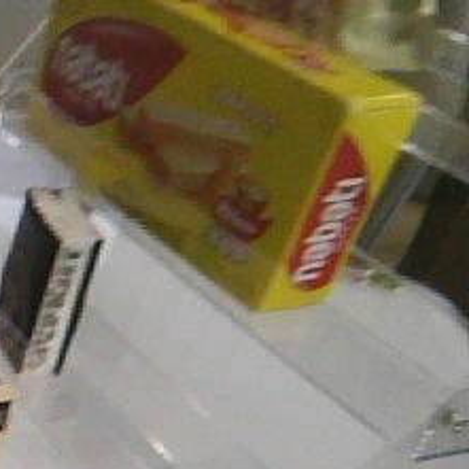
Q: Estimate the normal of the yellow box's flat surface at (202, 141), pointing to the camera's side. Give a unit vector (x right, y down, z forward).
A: [-0.70, 0.05, -0.72]
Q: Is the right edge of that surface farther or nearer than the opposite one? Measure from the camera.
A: nearer
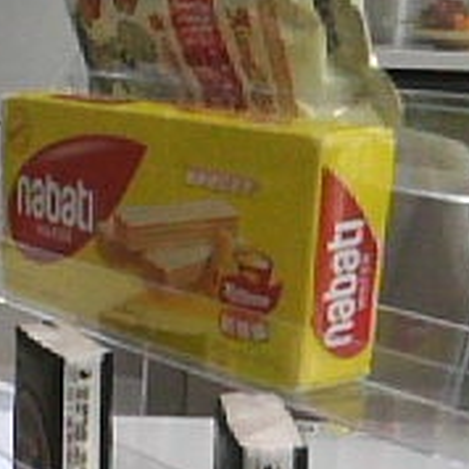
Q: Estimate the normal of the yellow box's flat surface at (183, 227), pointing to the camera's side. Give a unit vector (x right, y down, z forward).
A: [-0.71, 0.10, -0.69]
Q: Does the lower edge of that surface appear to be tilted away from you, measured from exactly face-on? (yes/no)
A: yes
